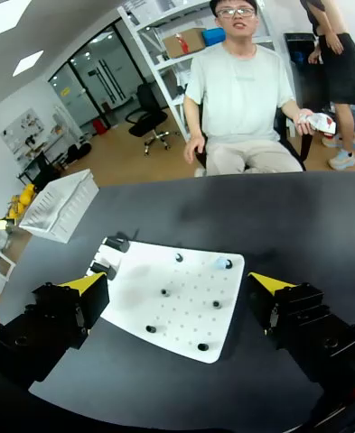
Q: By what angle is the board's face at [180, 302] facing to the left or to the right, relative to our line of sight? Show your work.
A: Normal (right, down, forward): (-0.39, -0.61, -0.69)
Result: to the left by 23°
